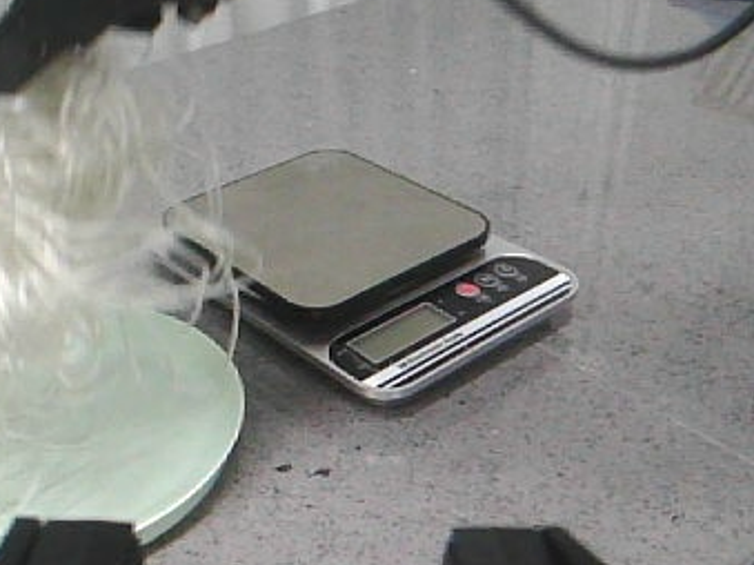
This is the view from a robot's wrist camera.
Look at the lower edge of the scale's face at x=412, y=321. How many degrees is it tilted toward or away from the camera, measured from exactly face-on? 52° toward
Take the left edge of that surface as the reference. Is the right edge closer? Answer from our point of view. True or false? false
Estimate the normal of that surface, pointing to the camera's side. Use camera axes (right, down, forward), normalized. [0.08, -0.81, -0.58]
